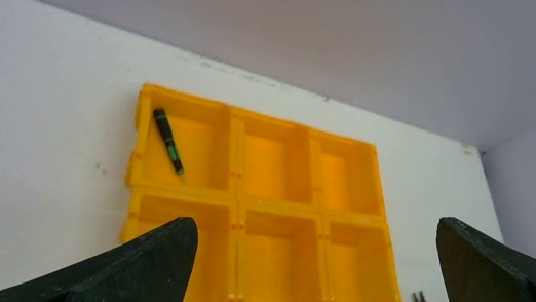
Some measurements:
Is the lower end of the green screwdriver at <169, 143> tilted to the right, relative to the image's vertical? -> yep
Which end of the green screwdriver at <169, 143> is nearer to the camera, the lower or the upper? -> the lower end
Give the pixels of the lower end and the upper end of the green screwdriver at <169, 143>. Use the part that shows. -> <182, 177> and <157, 108>
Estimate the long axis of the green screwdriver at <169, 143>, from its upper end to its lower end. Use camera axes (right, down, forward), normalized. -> [0.34, 0.93, -0.13]
